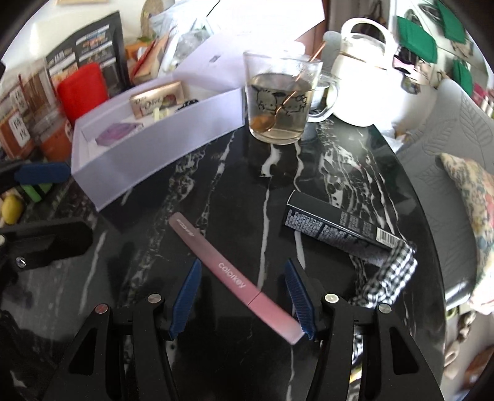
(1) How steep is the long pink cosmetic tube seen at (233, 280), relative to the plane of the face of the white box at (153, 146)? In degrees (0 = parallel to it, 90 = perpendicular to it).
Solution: 86°
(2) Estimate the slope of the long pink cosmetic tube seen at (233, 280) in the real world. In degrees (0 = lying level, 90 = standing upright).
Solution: 0°
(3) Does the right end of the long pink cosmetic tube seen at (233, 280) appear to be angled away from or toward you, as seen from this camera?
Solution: toward me
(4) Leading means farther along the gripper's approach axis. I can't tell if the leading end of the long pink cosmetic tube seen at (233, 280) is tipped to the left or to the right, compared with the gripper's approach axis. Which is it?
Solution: to the left
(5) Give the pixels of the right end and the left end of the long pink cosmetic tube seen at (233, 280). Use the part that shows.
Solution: (300, 338) and (172, 215)
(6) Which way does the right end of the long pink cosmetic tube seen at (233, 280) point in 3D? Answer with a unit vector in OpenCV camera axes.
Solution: x=0.72, y=0.55, z=-0.43
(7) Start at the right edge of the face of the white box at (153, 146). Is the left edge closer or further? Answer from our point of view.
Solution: closer
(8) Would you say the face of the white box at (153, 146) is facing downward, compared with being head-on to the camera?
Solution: yep
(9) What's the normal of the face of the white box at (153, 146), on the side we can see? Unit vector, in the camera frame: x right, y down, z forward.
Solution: x=0.67, y=0.59, z=-0.45
